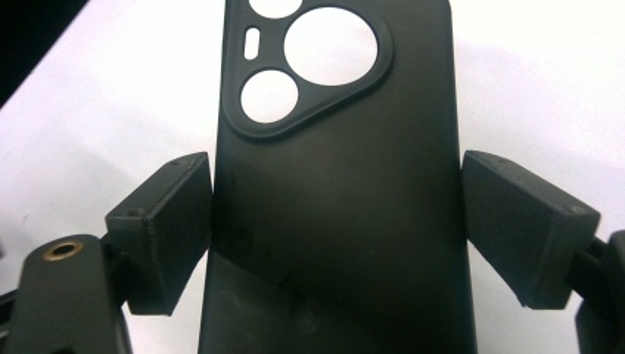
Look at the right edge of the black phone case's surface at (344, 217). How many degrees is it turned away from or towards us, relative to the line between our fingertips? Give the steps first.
Normal (right, down, forward): (-0.03, -0.21, -0.98)
Line between the fingertips: (1.00, 0.01, 0.01)
Result: 2 deg towards us
